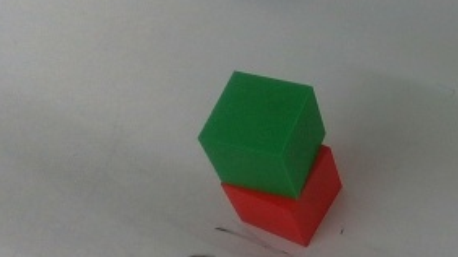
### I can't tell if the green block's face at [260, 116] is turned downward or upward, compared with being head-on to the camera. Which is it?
Up.

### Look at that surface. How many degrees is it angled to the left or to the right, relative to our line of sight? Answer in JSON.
{"direction": "left", "degrees": 17}

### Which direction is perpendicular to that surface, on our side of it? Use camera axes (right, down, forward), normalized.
(-0.28, -0.54, -0.79)

